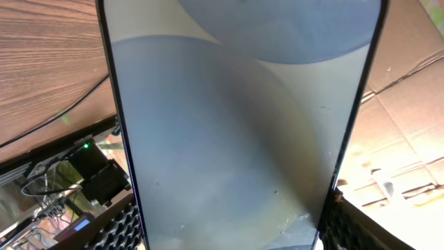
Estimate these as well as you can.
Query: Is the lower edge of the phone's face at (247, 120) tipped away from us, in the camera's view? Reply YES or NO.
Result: YES
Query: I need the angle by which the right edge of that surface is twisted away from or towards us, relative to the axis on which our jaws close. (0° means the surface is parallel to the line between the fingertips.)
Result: 0°
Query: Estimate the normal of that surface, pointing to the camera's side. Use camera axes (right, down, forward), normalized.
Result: (-0.01, 0.43, -0.90)
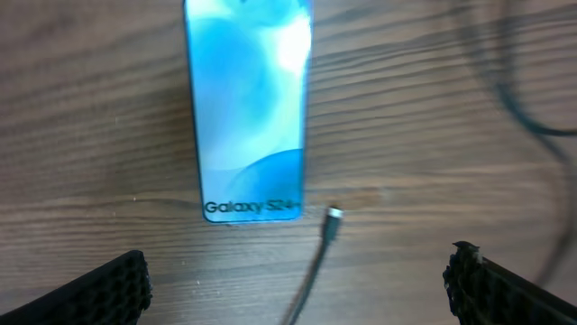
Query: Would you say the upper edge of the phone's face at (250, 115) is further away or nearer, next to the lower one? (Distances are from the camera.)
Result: Nearer
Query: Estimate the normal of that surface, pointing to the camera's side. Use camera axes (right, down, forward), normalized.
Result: (0.09, 0.32, -0.94)
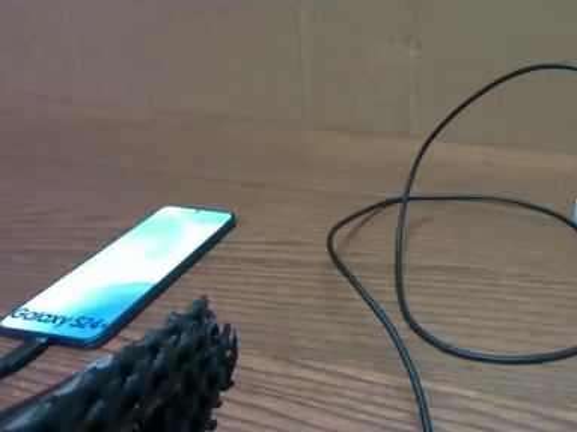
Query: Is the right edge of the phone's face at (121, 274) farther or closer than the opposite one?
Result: Closer
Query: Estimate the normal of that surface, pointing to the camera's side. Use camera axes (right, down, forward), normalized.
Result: (-0.14, -0.85, -0.51)
